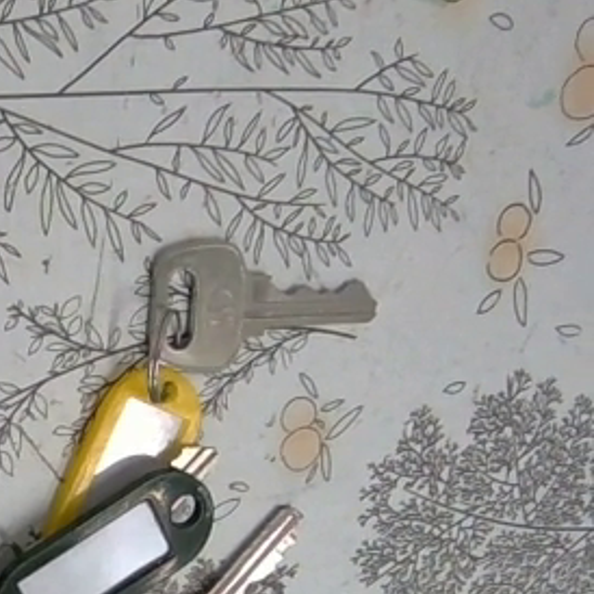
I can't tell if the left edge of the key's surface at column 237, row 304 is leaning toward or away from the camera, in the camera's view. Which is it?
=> toward
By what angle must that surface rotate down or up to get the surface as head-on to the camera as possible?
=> turn it 5° up
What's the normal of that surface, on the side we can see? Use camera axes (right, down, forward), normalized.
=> x=0.65, y=0.07, z=-0.75
